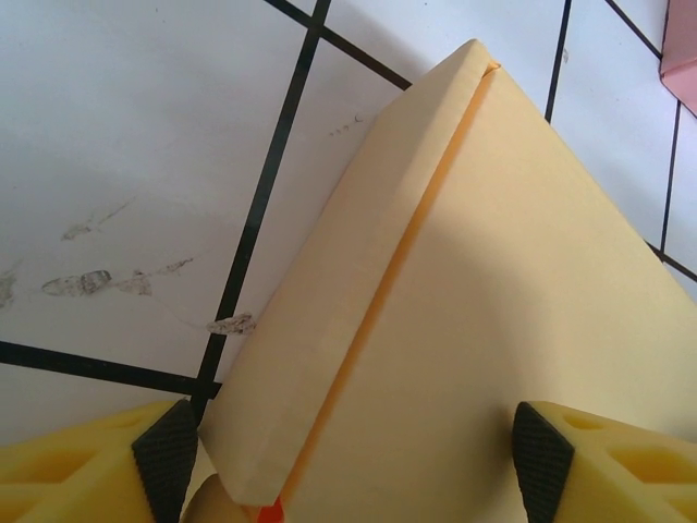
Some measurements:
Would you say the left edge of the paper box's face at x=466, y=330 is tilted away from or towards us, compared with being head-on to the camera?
towards
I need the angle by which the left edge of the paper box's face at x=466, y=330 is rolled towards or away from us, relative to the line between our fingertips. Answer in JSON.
{"direction": "towards", "degrees": 30}
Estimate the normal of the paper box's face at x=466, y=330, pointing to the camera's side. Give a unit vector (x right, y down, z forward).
(0.50, -0.03, -0.86)
